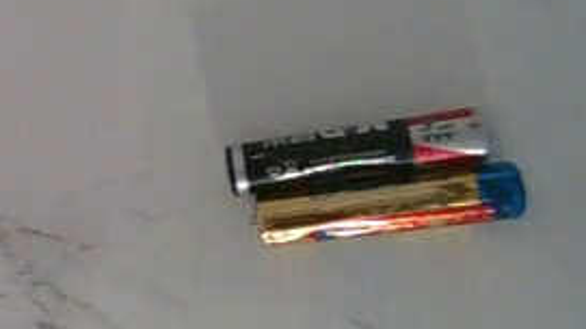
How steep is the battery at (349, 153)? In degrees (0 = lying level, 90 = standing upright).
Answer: 0 degrees
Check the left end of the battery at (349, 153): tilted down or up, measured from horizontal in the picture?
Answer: Down
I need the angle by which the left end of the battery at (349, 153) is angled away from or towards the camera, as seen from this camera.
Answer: Towards by 5 degrees
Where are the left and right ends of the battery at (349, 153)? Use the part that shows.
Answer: (227, 173) and (488, 130)
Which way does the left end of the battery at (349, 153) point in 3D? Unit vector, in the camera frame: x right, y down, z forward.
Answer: (-0.98, 0.18, -0.03)
